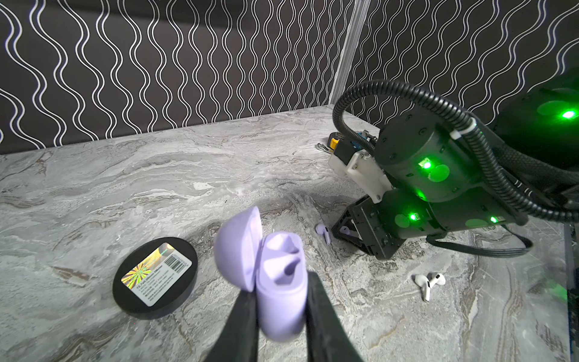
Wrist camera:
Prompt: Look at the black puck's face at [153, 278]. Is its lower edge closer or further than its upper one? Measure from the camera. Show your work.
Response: Normal (right, down, forward): x=0.18, y=-0.77, z=-0.61
Result: closer

